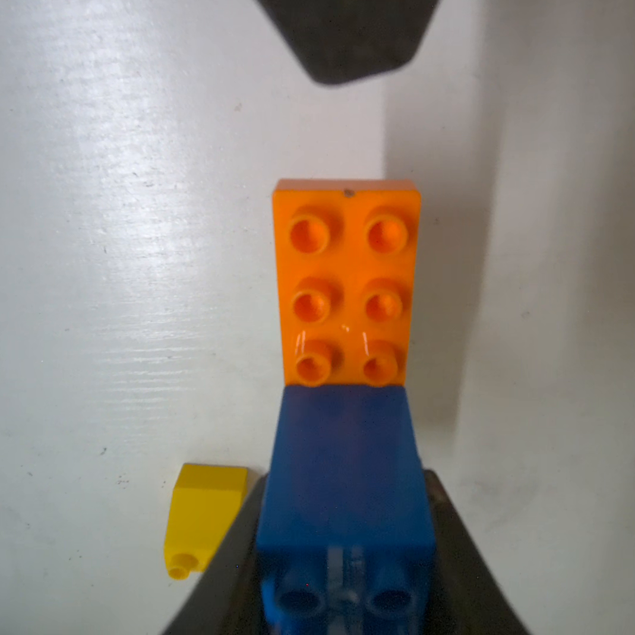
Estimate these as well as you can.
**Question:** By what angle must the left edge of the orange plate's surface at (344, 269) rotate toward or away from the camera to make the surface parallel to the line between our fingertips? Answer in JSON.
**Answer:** {"turn": "away", "degrees": 3}

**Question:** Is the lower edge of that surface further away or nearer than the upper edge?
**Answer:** Further away.

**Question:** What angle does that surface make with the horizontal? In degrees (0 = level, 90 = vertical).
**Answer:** 3 degrees.

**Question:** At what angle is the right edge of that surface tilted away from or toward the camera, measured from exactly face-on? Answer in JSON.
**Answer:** {"direction": "away", "degrees": 4}

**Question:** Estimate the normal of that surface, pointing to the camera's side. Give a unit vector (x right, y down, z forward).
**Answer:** [0.01, 0.50, -0.87]

